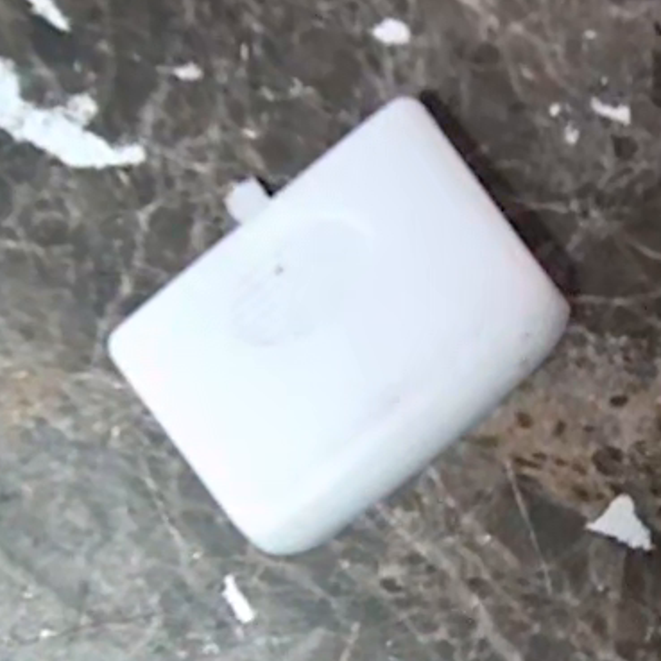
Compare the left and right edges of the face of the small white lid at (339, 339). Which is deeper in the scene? Left.
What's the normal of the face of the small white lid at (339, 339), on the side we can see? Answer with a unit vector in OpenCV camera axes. (-0.24, -0.02, -0.97)
